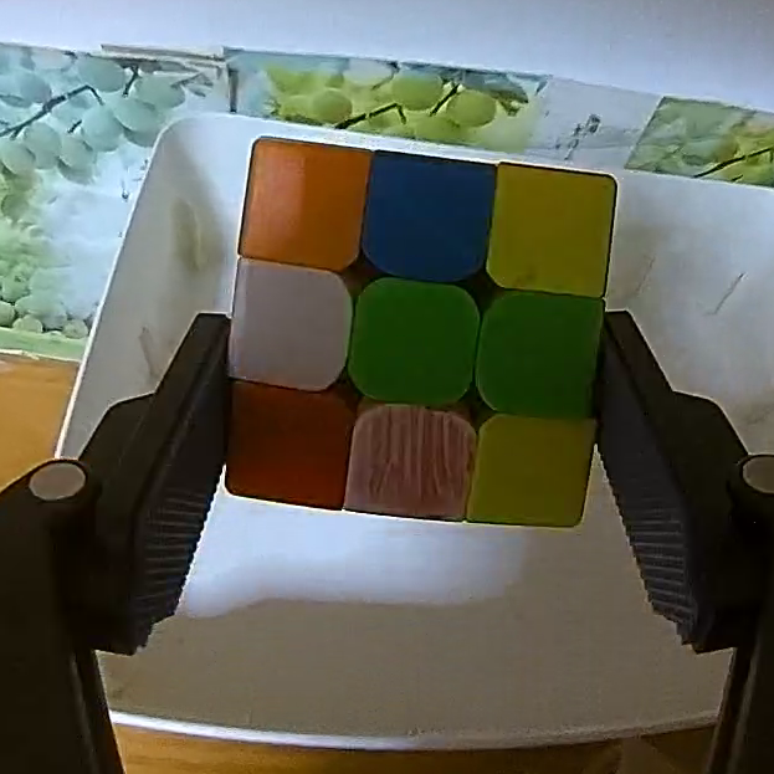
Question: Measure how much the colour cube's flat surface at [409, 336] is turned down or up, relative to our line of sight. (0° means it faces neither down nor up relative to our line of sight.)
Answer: down by 8°

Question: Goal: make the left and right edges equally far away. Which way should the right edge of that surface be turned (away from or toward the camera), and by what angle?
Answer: turn it toward the camera by 1°

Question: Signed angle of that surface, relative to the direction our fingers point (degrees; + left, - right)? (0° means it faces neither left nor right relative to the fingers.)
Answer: 0

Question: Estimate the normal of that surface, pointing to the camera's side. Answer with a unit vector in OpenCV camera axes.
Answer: [-0.01, 0.20, -0.98]

